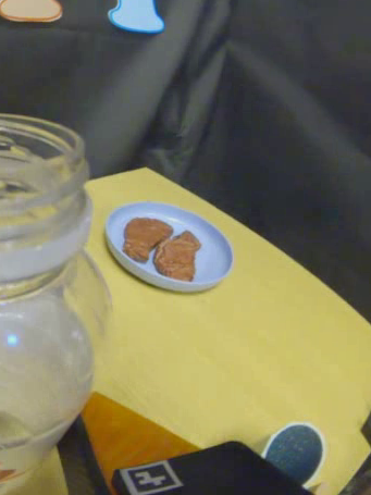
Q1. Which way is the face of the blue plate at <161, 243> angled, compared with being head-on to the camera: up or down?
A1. up

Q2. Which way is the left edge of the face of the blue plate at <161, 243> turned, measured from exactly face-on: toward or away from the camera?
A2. toward the camera

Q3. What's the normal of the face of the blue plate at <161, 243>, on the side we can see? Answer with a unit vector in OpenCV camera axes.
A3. (0.34, -0.74, -0.58)

